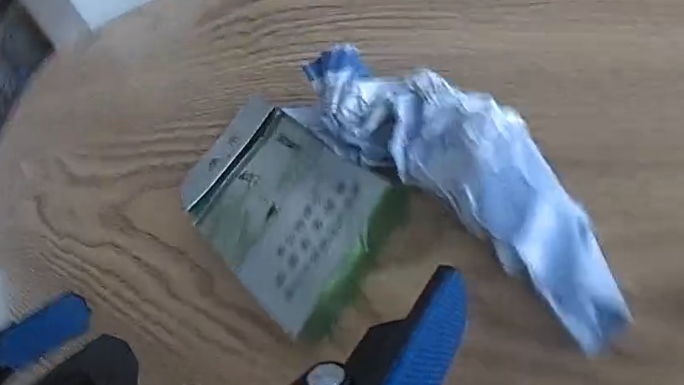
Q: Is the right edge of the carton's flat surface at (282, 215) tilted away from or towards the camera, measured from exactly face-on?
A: Towards
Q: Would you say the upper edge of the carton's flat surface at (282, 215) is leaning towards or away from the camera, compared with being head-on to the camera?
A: Away
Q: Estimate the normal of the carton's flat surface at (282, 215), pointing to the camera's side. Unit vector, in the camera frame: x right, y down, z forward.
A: x=-0.54, y=-0.48, z=-0.69
